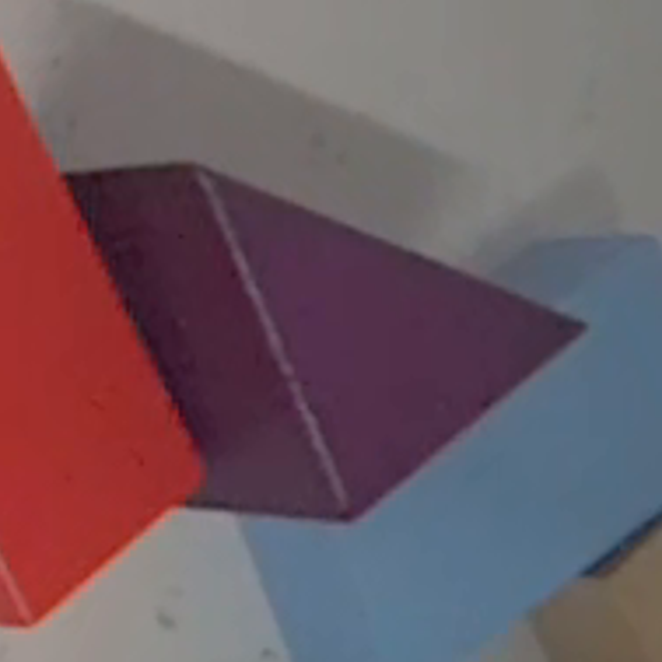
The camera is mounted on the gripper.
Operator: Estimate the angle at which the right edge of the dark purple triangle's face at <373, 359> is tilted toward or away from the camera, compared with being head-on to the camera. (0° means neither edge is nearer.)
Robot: 48° away
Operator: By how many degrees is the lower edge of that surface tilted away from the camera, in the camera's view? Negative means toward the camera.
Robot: 2
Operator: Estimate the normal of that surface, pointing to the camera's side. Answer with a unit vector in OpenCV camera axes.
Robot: x=0.74, y=0.02, z=-0.67
